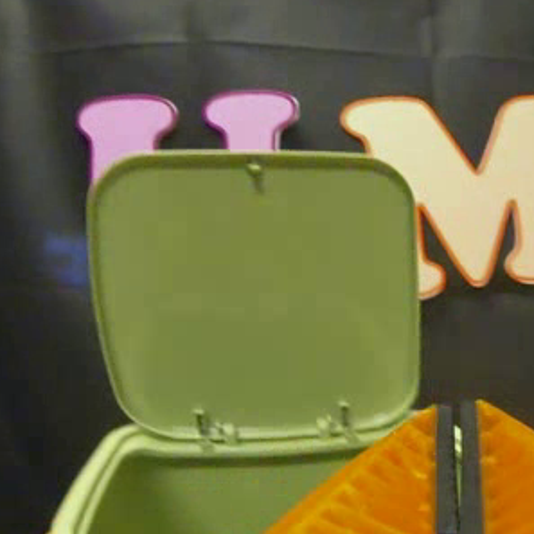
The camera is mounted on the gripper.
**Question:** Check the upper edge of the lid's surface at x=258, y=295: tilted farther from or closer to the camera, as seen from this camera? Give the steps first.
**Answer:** Normal (right, down, forward): [0.13, 0.11, -0.99]
Result: Closer

